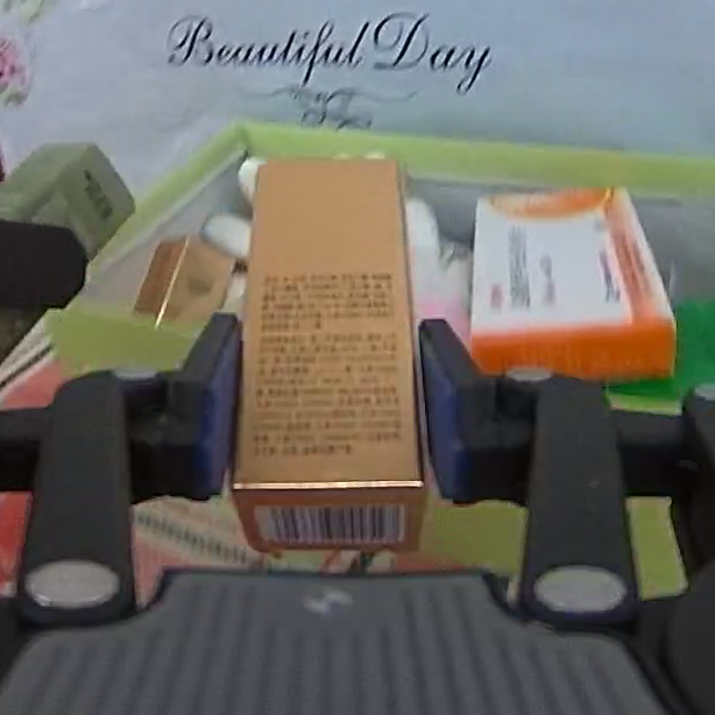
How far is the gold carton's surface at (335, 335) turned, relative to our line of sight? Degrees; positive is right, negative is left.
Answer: -4
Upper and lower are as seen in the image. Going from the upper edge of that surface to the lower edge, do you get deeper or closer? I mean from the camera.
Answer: Closer
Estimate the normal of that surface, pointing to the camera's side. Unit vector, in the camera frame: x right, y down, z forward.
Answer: [-0.04, -0.62, -0.79]
